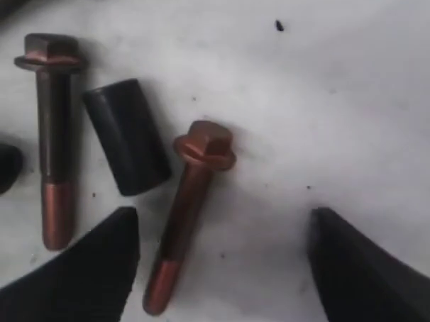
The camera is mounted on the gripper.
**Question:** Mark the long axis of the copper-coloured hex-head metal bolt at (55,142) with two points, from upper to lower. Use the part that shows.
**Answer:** (51,34) and (59,249)

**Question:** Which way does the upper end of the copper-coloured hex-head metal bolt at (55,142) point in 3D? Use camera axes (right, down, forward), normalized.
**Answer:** x=0.10, y=-0.93, z=-0.36

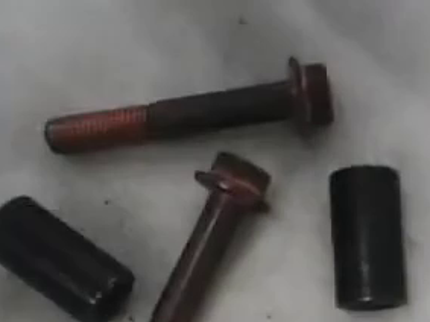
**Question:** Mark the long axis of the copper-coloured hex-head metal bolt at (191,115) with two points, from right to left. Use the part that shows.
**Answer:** (331,89) and (47,142)

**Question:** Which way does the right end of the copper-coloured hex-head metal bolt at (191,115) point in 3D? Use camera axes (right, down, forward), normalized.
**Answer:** x=0.97, y=-0.18, z=-0.17

